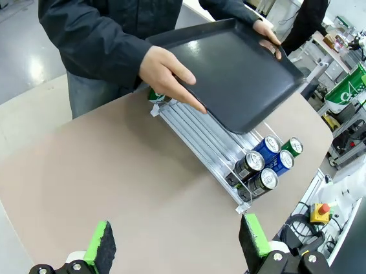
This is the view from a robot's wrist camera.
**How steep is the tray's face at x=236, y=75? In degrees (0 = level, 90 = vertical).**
4 degrees.

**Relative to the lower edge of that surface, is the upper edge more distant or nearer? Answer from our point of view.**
More distant.

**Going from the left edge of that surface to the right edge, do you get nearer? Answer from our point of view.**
No.

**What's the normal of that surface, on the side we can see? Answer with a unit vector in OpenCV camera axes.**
[0.25, -0.51, -0.82]

